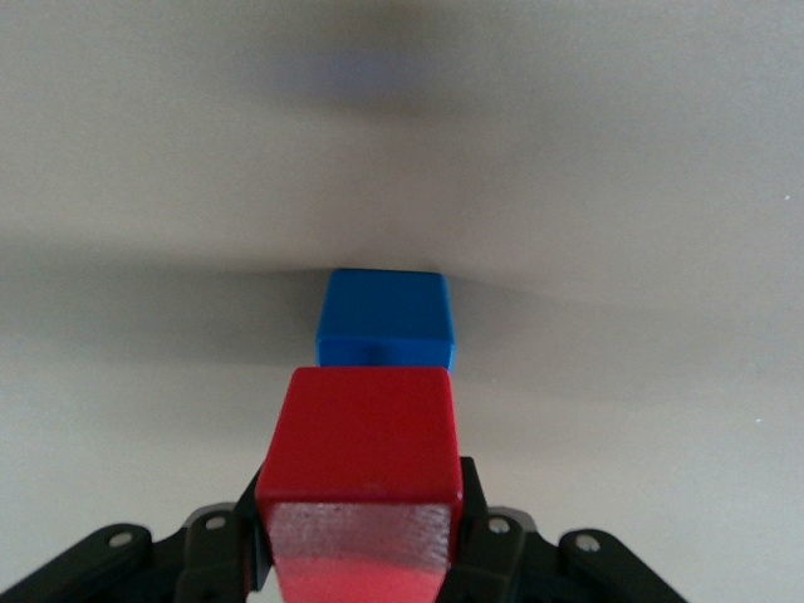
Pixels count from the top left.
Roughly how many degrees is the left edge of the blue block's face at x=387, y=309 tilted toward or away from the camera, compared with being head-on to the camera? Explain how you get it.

Normal (right, down, forward): (0.06, -0.82, -0.57)
Result: 4 degrees toward

